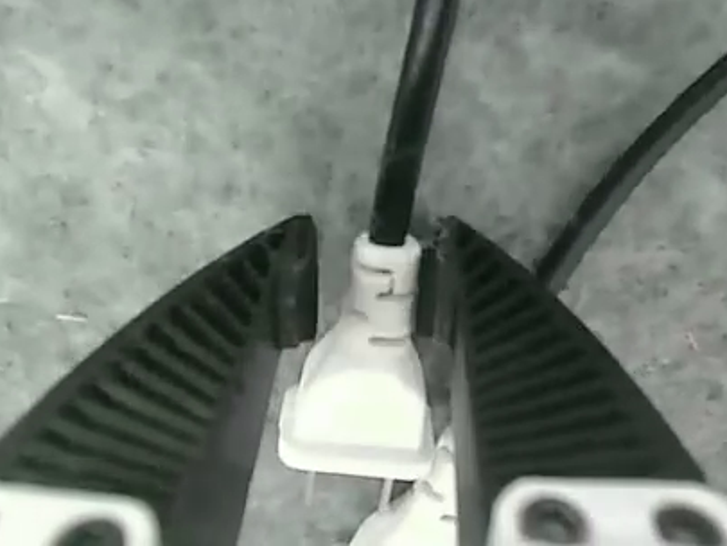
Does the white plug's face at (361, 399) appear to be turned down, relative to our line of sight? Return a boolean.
true

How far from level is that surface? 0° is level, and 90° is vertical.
7 degrees

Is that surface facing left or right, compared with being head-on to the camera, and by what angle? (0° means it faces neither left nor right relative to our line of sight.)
4 degrees left

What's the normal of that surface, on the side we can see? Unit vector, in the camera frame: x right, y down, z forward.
(-0.06, 0.44, -0.89)

